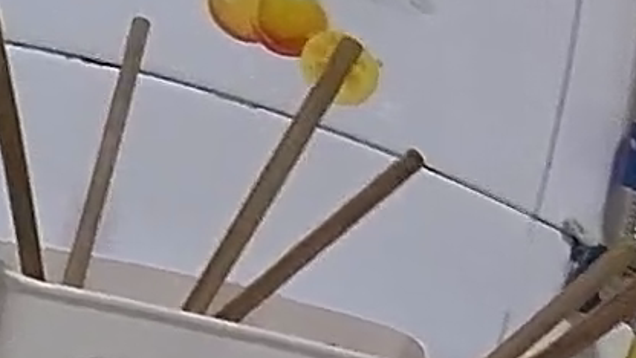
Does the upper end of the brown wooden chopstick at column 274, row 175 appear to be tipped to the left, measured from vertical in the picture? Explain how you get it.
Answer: Ends: upper column 354, row 38; lower column 189, row 313
Result: No.
